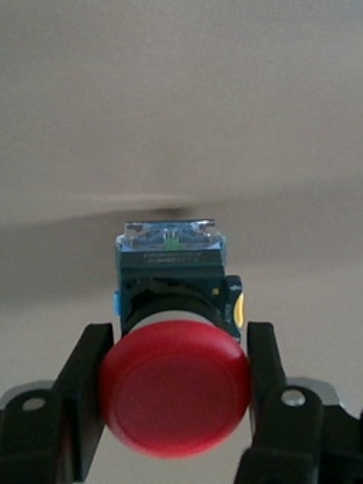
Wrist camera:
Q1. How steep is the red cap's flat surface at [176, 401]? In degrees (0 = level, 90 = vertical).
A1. 9 degrees

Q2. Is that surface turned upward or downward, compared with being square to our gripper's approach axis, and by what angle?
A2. down by 7 degrees

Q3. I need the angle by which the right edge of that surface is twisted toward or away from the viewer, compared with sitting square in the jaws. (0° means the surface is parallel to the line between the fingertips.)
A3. away by 6 degrees

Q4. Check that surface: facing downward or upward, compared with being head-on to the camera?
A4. down

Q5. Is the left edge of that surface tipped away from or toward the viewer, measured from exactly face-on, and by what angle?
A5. toward by 4 degrees

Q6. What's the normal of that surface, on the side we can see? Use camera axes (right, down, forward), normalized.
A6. (0.05, 0.38, -0.92)

